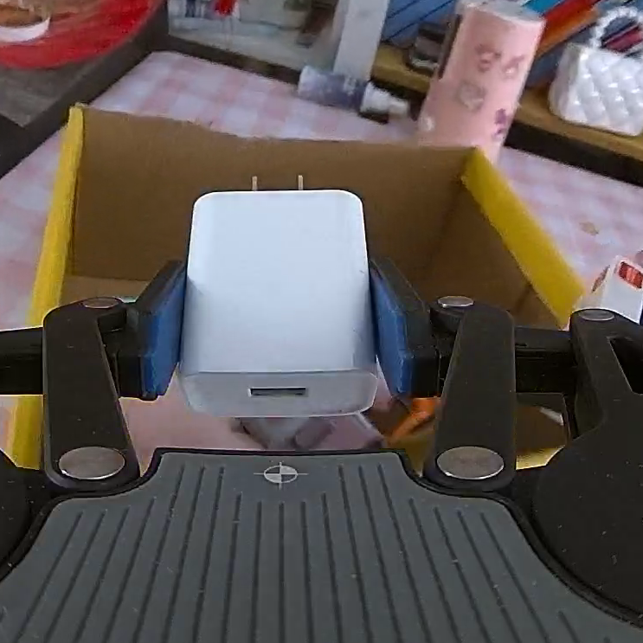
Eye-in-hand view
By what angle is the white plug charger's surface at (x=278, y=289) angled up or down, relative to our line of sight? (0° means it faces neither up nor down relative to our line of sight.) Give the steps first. Normal (right, down, forward): x=0.01, y=-0.44, z=-0.90
Result: Up by 29 deg.
